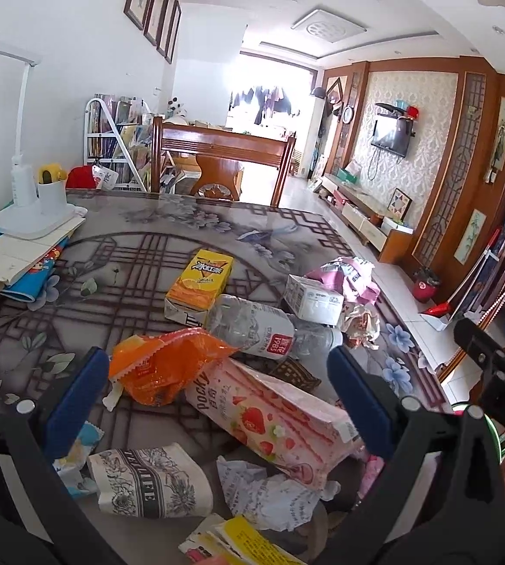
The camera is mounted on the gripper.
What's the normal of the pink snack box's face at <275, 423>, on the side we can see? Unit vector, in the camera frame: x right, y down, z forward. (-0.49, -0.19, -0.85)
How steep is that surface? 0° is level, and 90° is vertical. 58°.
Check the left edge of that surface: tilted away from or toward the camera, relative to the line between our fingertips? Away from the camera.
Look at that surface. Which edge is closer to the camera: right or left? The right edge.
